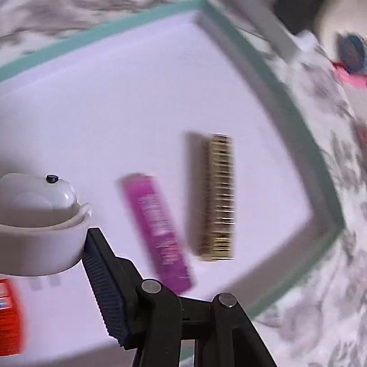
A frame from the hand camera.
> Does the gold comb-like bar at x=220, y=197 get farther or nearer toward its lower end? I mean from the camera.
Nearer
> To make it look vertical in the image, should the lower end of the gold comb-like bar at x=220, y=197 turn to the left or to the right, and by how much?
Turn it 3° right
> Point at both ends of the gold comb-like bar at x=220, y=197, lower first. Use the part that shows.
x=213, y=260 and x=219, y=134
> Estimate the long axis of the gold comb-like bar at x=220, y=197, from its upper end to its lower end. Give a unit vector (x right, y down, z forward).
[-0.05, 0.97, -0.25]
